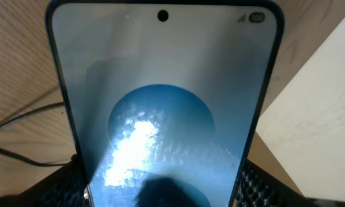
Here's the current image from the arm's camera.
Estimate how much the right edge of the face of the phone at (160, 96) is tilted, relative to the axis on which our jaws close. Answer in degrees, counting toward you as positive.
0
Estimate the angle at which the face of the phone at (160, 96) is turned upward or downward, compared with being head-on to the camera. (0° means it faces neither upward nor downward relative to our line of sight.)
downward by 21 degrees
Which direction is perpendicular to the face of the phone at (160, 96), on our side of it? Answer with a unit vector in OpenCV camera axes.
x=0.04, y=0.40, z=-0.92
